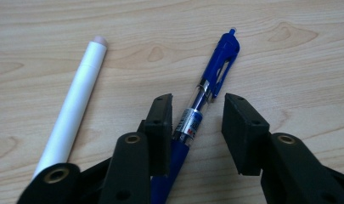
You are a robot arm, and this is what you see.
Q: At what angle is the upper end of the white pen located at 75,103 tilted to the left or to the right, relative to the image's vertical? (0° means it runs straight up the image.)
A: right by 22 degrees
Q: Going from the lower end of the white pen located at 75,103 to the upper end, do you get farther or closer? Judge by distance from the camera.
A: farther
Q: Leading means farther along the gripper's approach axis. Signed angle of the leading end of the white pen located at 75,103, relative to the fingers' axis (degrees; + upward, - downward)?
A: 45
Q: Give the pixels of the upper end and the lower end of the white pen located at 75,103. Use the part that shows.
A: 102,37 and 45,179
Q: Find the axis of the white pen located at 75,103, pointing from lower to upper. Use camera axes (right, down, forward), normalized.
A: [0.12, -0.89, 0.45]
